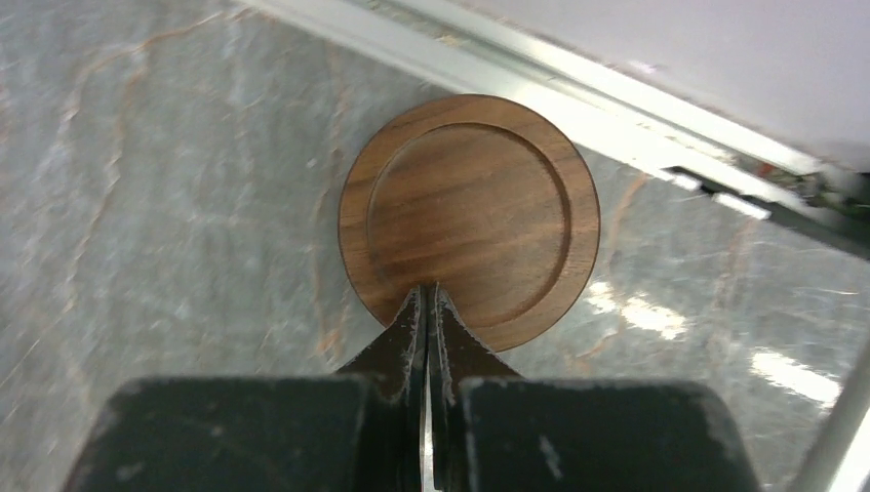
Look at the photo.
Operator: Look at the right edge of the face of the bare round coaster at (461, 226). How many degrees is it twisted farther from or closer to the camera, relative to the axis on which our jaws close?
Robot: Closer to the camera by 3 degrees.
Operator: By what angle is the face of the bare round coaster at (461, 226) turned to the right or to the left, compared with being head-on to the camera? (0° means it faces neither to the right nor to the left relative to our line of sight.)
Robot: 0 degrees.
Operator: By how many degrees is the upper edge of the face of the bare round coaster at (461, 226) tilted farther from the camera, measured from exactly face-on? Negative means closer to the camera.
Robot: -1
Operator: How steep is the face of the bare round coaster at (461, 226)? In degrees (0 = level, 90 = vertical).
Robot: 3 degrees.
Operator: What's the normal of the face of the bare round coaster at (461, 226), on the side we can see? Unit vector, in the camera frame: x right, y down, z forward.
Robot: x=-0.06, y=0.06, z=-1.00
